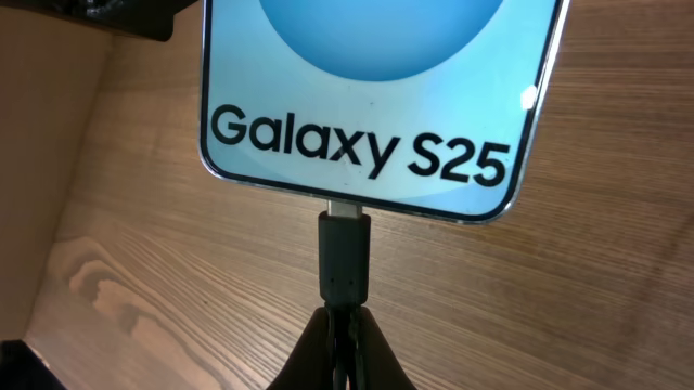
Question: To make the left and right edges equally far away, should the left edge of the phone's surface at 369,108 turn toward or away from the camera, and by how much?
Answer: turn it 7 degrees toward the camera

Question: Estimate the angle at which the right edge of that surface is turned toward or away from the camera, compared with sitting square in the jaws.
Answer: 11 degrees toward

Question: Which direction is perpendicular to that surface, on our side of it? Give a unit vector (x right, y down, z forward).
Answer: (-0.19, 0.17, -0.97)

